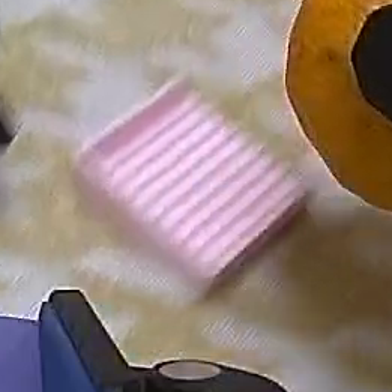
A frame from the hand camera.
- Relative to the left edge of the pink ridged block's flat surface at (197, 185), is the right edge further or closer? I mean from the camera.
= Further.
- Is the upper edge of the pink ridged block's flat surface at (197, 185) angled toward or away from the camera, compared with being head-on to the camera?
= Away.
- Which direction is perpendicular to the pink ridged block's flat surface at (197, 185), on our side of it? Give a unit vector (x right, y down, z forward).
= x=0.27, y=-0.63, z=-0.73
